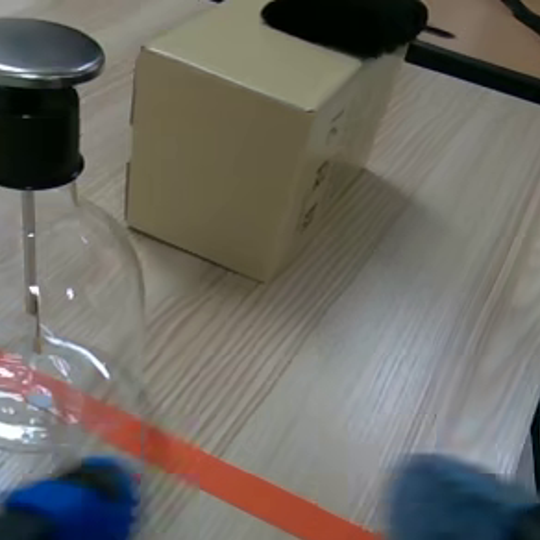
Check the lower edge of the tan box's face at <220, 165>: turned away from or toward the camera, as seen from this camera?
Away
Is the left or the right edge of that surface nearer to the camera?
Right
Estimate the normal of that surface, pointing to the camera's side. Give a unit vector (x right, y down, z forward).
x=-0.37, y=0.47, z=-0.80
